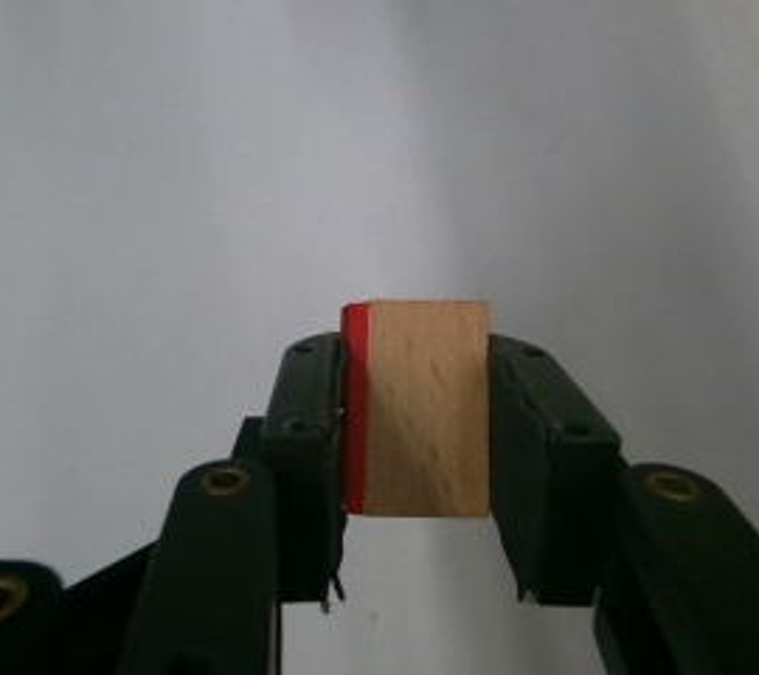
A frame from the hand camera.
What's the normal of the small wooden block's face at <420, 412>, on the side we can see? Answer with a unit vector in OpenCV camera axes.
x=0.02, y=-0.17, z=-0.98

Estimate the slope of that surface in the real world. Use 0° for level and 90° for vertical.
4°

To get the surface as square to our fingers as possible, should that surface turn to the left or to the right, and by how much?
turn it 2° right

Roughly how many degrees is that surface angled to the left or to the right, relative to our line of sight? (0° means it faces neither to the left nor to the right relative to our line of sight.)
5° right

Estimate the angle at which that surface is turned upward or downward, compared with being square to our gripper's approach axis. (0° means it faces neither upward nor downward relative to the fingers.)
28° up

